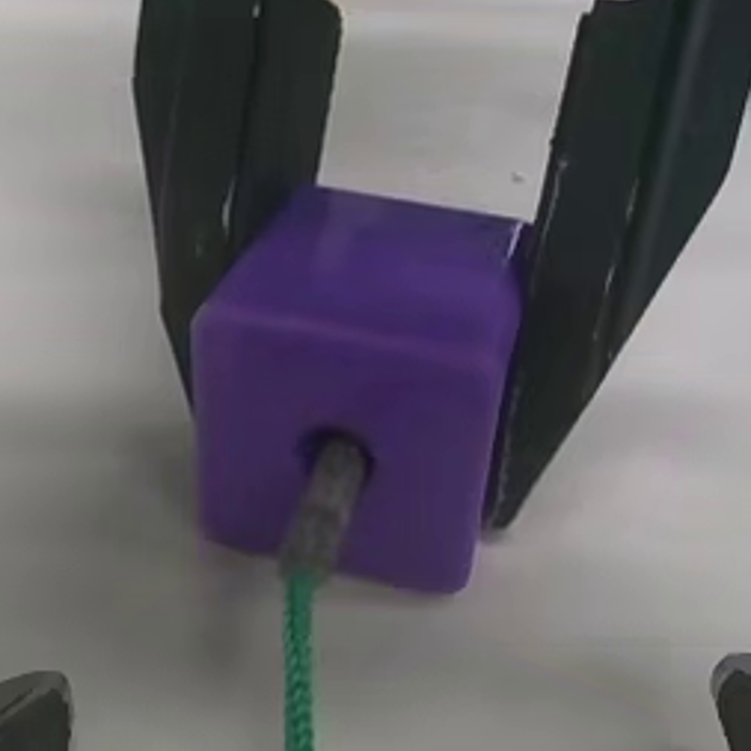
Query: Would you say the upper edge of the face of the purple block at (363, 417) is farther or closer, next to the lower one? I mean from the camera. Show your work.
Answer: Normal (right, down, forward): x=-0.19, y=0.52, z=-0.84
Result: Closer
